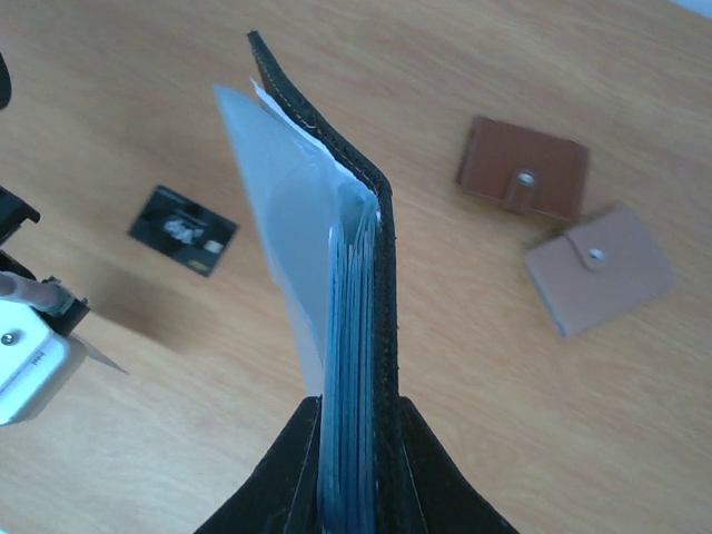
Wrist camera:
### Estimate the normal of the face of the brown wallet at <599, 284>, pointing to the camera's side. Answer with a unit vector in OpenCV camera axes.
x=-0.01, y=-0.20, z=-0.98

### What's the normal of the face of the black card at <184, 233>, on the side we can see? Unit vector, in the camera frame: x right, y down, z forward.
x=0.02, y=-0.18, z=-0.98

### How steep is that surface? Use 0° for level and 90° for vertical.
0°

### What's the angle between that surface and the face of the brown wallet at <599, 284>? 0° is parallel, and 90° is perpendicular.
1°

